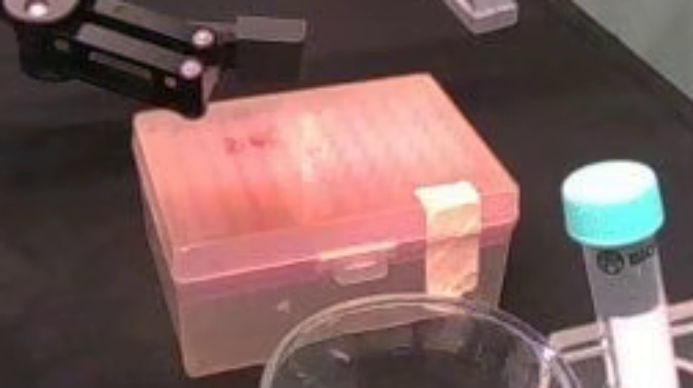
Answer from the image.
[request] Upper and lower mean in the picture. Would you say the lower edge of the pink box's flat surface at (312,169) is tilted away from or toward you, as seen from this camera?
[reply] Toward me
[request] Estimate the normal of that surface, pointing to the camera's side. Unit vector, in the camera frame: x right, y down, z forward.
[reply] (0.05, -0.78, -0.62)
